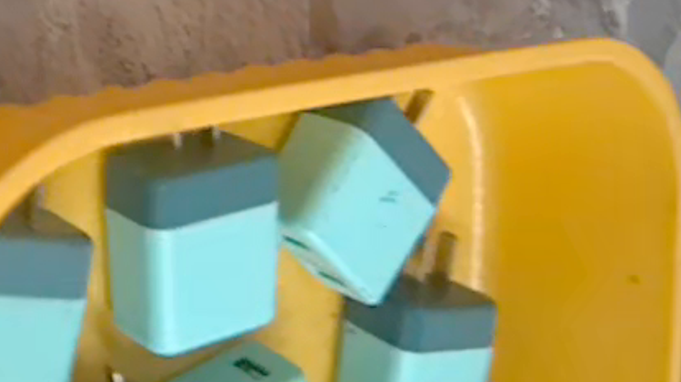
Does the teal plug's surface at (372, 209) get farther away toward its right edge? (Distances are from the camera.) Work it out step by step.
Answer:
Normal (right, down, forward): (0.64, 0.31, -0.70)
Result: yes
